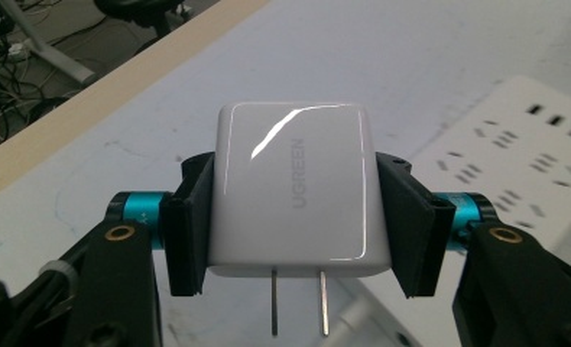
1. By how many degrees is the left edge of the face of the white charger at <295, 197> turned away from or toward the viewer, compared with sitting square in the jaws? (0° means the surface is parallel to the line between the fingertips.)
away from the viewer by 4 deg
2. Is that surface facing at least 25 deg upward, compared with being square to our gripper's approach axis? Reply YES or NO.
YES
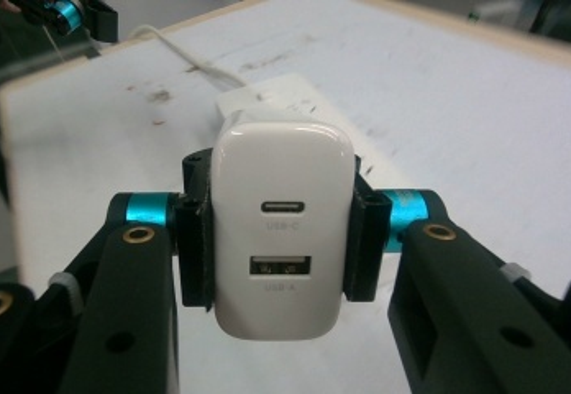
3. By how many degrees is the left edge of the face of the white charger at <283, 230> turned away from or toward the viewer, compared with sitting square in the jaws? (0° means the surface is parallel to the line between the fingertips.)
away from the viewer by 2 deg
